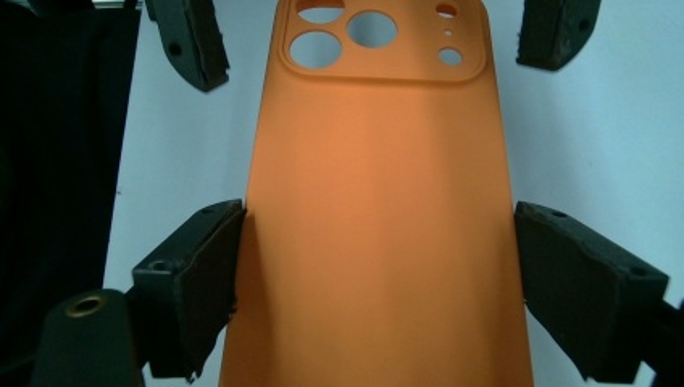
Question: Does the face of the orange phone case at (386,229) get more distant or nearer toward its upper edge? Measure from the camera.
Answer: more distant

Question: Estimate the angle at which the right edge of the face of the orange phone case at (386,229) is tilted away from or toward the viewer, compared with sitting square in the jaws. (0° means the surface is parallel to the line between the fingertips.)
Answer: 0 deg

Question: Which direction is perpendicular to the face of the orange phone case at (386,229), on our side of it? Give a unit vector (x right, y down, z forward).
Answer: [0.00, -0.32, -0.95]

